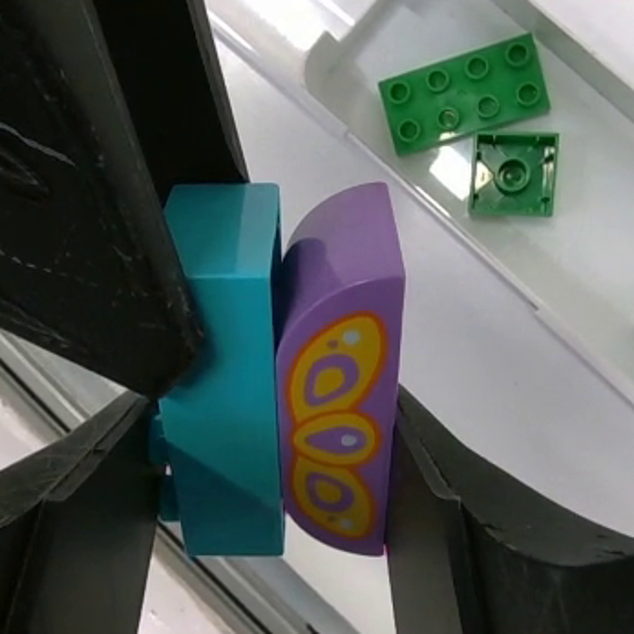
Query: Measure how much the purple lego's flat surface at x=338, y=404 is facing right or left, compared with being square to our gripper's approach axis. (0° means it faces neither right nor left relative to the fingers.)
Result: left by 2 deg
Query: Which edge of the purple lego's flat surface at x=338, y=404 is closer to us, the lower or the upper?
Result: upper
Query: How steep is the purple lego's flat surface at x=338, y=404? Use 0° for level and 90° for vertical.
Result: 27 deg
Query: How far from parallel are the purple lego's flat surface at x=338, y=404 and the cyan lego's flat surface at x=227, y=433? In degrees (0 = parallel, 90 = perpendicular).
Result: 1 deg
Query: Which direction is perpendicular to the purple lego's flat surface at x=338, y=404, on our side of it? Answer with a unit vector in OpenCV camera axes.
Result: [-0.03, 0.53, -0.85]
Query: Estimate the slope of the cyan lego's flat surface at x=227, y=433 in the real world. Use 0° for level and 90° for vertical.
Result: 28 deg
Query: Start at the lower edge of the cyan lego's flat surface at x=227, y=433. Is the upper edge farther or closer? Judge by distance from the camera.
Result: closer
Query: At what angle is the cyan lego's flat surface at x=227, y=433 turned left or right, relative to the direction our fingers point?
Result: left by 3 deg
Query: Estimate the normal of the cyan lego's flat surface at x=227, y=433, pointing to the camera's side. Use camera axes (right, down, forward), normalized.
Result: [-0.04, 0.55, -0.84]
